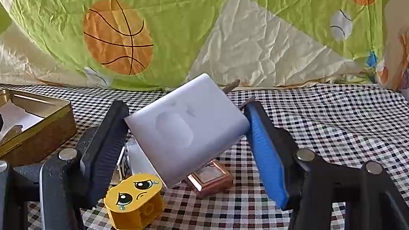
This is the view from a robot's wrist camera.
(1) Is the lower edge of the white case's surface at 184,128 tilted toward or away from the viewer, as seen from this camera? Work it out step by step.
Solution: Normal (right, down, forward): (0.07, -0.40, -0.91)
Result: toward
